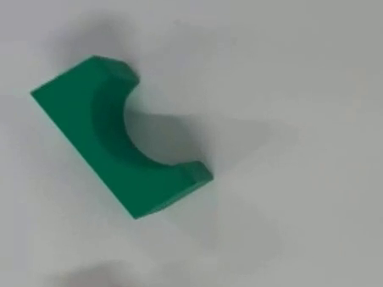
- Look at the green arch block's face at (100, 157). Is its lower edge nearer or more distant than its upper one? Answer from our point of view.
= nearer
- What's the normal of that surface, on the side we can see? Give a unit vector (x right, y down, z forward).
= x=0.05, y=-0.18, z=-0.98
